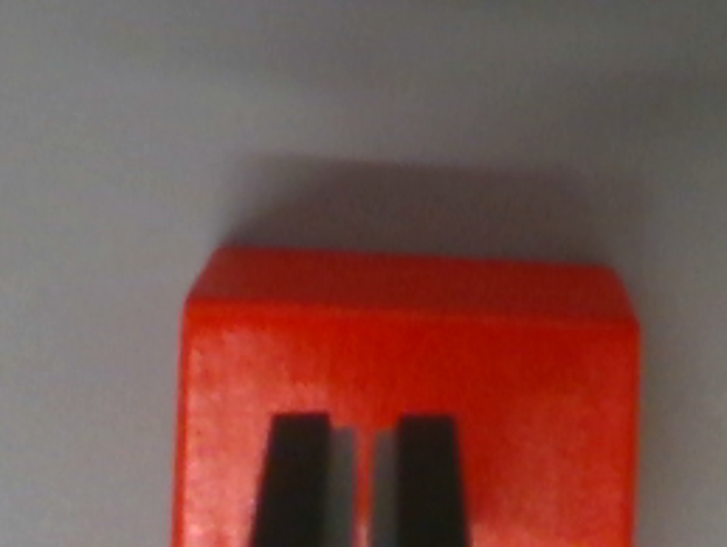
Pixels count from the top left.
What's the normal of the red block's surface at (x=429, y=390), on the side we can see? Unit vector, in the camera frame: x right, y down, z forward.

[-0.03, 0.21, -0.98]

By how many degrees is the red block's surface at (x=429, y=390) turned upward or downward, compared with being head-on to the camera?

downward by 16°

